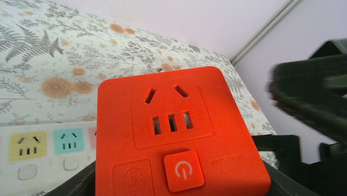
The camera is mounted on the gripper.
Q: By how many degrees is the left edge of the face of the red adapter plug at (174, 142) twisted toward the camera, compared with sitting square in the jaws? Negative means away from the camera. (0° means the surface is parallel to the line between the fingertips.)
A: 3
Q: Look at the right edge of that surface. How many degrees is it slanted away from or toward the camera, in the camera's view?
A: 1 degree away.
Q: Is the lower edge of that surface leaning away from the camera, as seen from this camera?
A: No.
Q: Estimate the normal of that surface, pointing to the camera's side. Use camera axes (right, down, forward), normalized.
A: x=0.02, y=-0.47, z=-0.88
